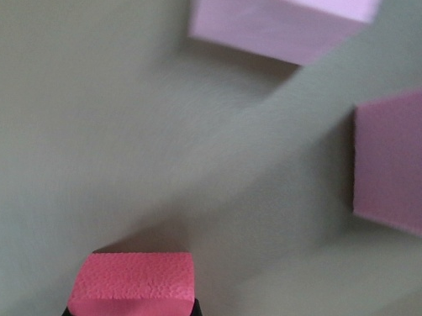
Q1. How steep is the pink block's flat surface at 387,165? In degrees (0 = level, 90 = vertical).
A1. 90 degrees

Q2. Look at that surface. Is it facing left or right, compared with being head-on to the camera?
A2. left

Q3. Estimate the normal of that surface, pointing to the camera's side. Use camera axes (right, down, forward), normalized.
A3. (-1.00, 0.02, -0.10)

